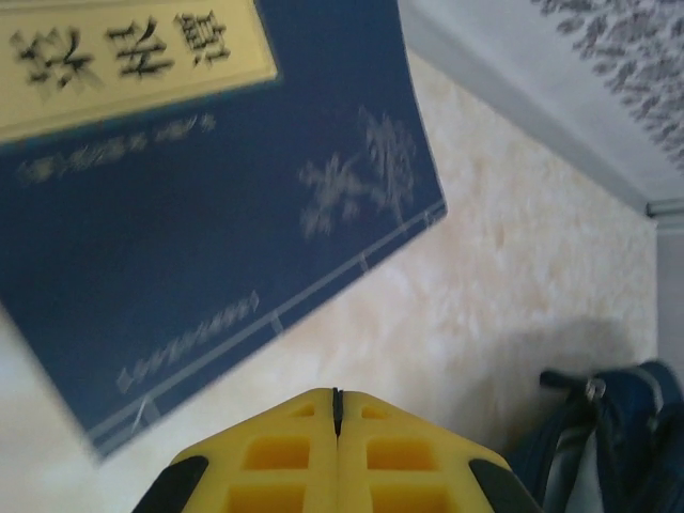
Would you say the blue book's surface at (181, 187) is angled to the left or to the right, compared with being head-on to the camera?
right
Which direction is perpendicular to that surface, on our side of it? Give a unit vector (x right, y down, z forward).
x=0.64, y=-0.07, z=-0.77
